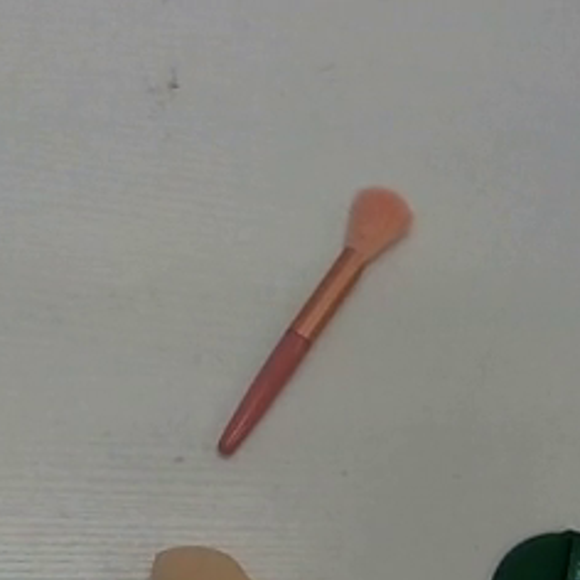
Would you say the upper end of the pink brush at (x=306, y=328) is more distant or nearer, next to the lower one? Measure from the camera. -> more distant
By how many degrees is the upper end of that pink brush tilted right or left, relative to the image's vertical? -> right by 34°
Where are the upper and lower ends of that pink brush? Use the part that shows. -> (x=397, y=194) and (x=221, y=453)
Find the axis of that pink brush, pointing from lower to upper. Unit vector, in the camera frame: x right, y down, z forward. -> x=0.53, y=-0.74, z=0.41
